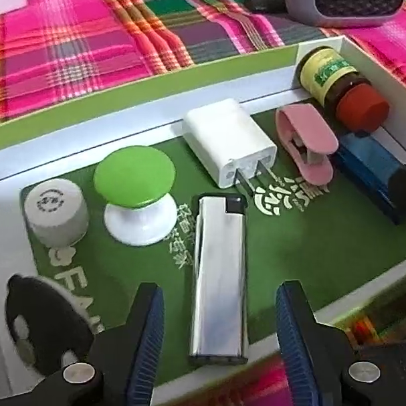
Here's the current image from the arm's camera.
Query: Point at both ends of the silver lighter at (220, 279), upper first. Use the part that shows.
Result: (223, 193) and (217, 365)
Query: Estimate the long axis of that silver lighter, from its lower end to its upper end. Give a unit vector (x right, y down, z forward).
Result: (0.06, -0.80, 0.60)
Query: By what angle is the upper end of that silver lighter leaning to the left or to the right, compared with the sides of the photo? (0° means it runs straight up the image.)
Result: Right by 2°
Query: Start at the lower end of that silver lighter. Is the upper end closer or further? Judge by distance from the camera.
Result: Further
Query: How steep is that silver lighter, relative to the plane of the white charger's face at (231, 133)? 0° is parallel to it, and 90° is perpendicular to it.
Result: 1°
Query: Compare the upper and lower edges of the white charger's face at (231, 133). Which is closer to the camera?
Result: Lower
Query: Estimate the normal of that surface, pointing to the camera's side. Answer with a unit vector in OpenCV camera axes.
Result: (0.04, -0.58, -0.81)
